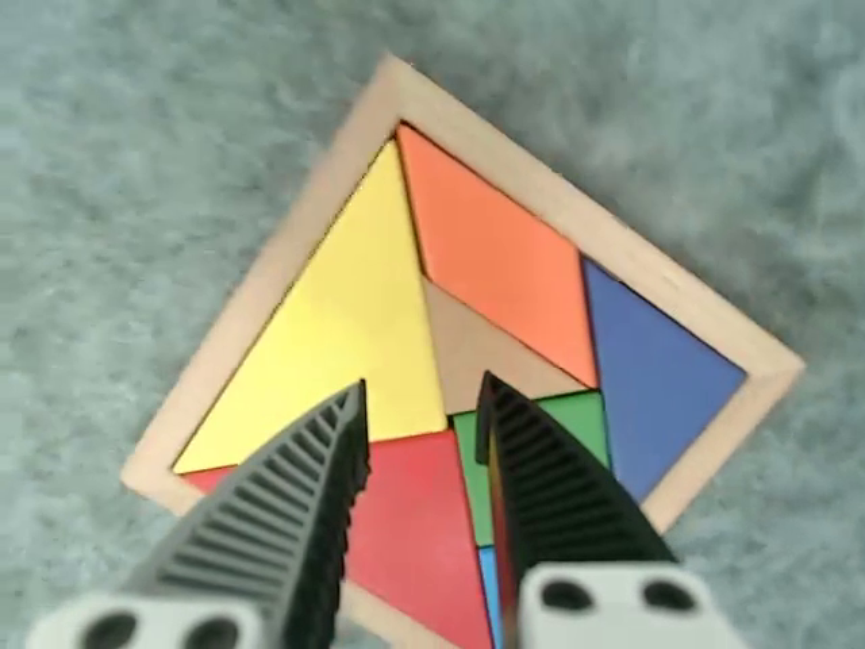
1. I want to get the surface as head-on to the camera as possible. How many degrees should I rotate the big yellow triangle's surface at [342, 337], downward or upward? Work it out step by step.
Normal (right, down, forward): x=0.04, y=0.23, z=-0.97
Result: turn it up by 14°
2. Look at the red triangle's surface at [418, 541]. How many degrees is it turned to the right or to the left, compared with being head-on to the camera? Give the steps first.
Normal (right, down, forward): x=0.01, y=0.28, z=-0.96
Result: left by 1°
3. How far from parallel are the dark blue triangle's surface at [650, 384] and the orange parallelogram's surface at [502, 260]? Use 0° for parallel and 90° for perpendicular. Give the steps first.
Normal (right, down, forward): x=0.01, y=0.27, z=-0.96
Other normal: x=0.03, y=0.26, z=-0.97
Result: 2°
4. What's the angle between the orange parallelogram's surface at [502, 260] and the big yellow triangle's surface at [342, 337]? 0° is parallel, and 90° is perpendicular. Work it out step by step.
Normal (right, down, forward): x=0.03, y=0.26, z=-0.97
Other normal: x=0.04, y=0.23, z=-0.97
Result: 2°
